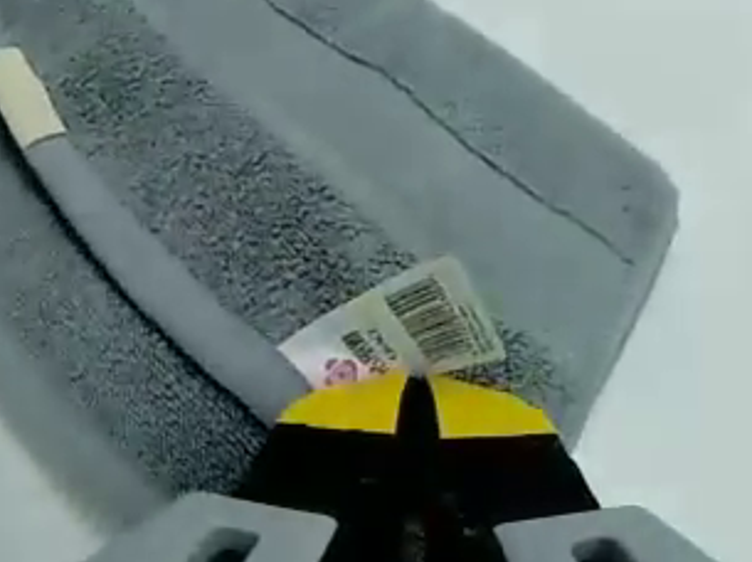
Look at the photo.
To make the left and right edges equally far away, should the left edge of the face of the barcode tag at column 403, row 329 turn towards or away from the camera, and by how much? turn it away from the camera by 6°
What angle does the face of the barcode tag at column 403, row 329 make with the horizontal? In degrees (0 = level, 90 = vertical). 16°
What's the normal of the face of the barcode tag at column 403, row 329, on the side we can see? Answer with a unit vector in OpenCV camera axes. x=0.06, y=-0.19, z=-0.98
